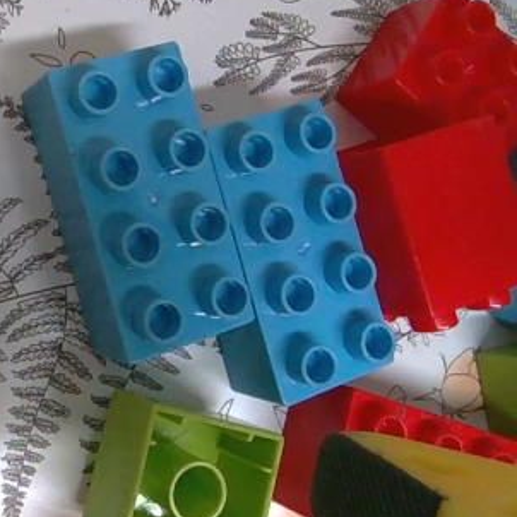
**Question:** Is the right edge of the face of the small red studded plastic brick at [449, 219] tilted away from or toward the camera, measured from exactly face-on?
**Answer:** away

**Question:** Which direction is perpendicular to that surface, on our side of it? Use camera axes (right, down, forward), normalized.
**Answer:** (0.56, -0.02, -0.83)

